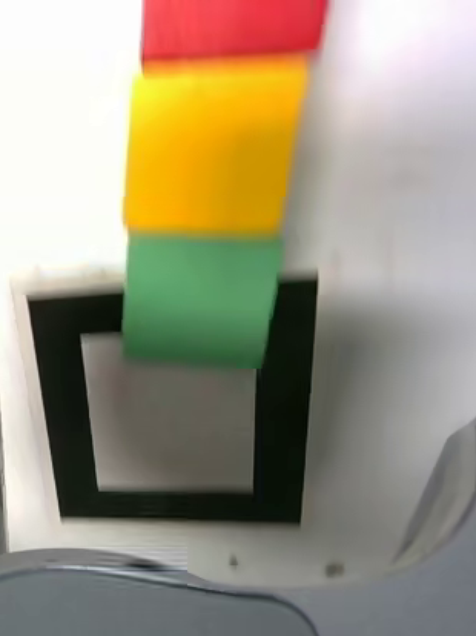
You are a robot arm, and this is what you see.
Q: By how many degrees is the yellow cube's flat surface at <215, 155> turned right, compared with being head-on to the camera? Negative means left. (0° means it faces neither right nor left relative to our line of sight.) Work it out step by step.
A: Normal (right, down, forward): [0.08, 0.33, -0.94]
Result: 3
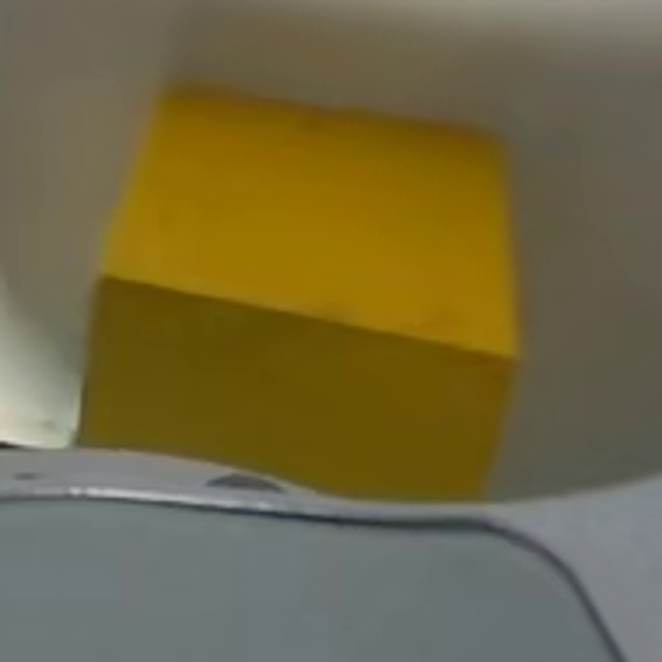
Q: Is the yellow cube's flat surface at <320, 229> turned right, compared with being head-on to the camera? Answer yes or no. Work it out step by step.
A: Normal (right, down, forward): [0.20, -0.78, -0.60]
Result: yes
